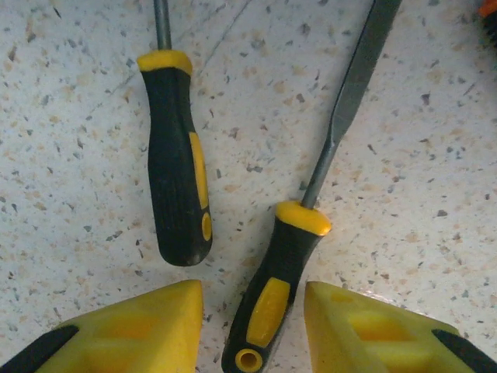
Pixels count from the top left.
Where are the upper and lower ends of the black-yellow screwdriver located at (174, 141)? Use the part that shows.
(156, 0) and (190, 266)
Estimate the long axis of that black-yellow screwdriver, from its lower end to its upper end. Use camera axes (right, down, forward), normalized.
x=-0.11, y=-0.99, z=-0.07
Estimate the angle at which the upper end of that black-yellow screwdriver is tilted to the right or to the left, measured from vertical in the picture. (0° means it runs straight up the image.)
left by 7°
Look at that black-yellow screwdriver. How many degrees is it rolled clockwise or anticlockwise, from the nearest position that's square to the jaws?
anticlockwise by 7°
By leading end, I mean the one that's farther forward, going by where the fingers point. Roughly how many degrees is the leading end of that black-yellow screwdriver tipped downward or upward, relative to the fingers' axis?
up by 67°
